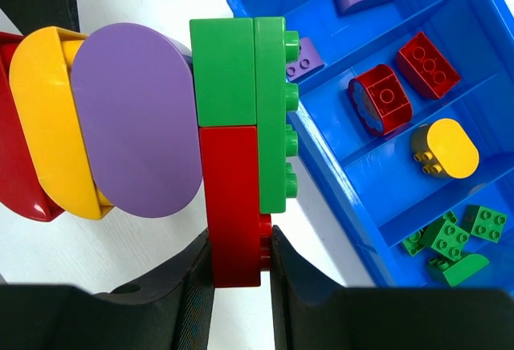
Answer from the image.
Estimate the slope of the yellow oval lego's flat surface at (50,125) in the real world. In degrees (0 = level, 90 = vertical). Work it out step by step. Normal (right, down, forward): x=0.03, y=0.23, z=-0.97
Up: x=0.05, y=-0.04, z=-1.00
Result: 16 degrees
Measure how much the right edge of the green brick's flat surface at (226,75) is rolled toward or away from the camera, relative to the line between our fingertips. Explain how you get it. Normal (right, down, forward): x=0.03, y=0.21, z=-0.98
Line between the fingertips: x=1.00, y=0.01, z=0.00
Result: 2 degrees away
